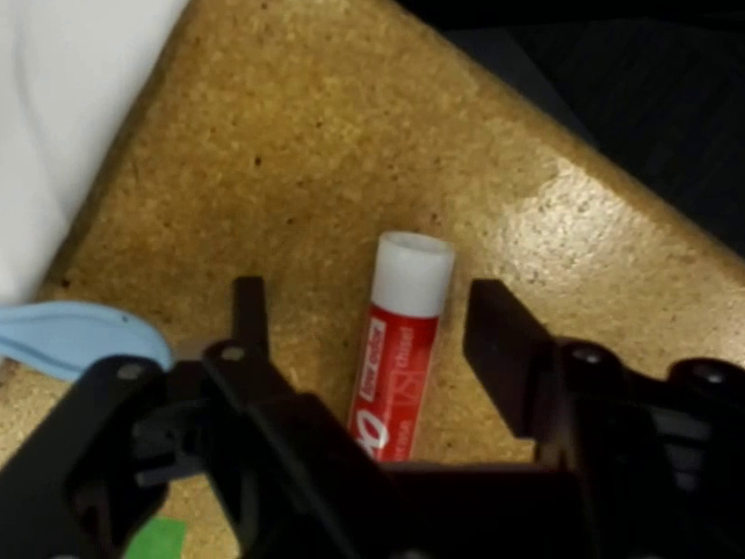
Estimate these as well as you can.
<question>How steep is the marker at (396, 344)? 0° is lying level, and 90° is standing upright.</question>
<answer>3°</answer>
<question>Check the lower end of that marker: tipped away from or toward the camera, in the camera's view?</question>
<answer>Away from the camera</answer>
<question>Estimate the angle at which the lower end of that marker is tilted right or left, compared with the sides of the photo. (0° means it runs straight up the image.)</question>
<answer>10° left</answer>
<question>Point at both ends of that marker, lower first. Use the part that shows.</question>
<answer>(375, 460) and (416, 232)</answer>
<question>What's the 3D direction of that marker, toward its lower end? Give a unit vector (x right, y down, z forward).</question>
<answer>(-0.16, 0.95, 0.28)</answer>
